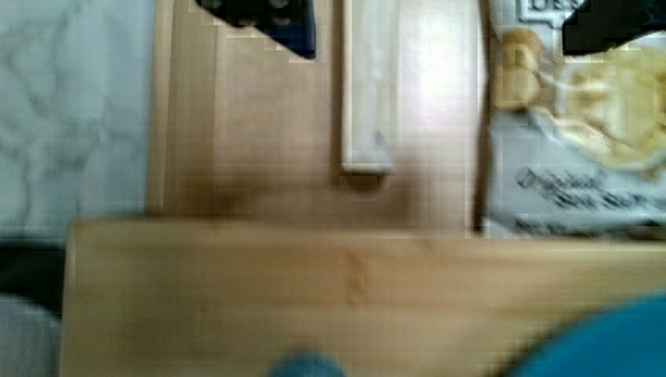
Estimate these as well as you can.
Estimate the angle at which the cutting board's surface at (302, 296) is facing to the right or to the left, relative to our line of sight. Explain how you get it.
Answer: Normal (right, down, forward): [0.00, -0.03, -1.00]
Result: to the left by 3°
